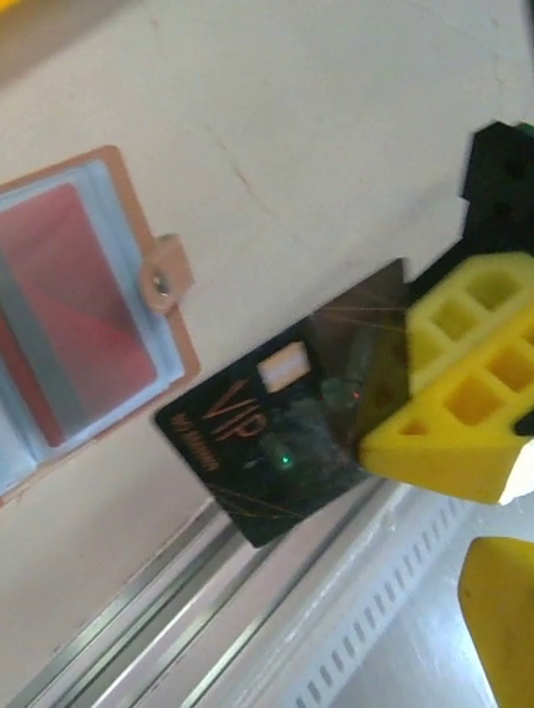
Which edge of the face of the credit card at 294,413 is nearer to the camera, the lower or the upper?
Upper

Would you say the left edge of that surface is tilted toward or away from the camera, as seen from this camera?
Toward

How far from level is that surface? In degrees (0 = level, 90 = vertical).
35°

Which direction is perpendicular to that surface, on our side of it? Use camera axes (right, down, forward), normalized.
x=0.51, y=0.63, z=-0.59

